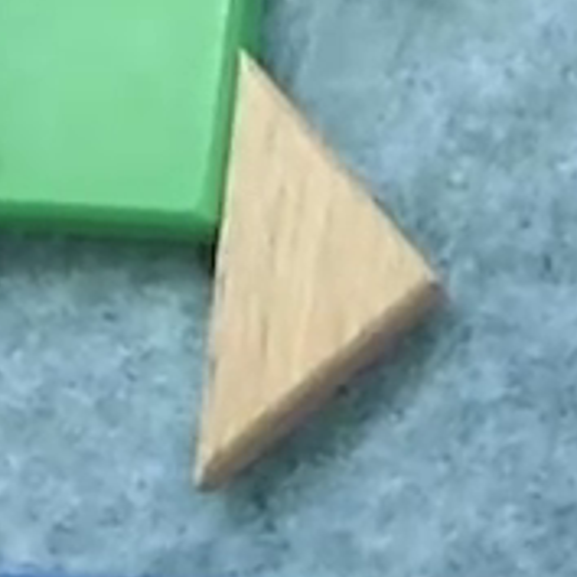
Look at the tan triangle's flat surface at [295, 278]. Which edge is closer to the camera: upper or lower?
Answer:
The lower edge
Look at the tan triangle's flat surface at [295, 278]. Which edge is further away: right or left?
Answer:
The left edge
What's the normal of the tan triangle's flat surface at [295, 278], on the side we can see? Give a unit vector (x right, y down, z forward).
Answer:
[-0.28, -0.21, -0.94]
